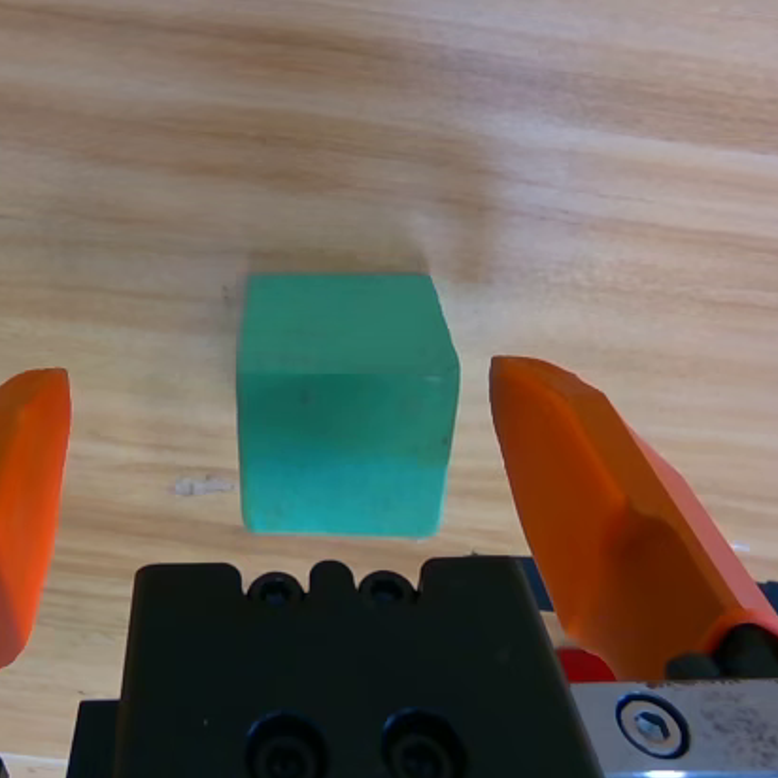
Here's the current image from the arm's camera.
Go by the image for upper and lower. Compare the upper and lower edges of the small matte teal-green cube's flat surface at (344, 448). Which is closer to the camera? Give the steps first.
Normal (right, down, forward): (0.10, 0.55, -0.83)
Result: The upper edge.
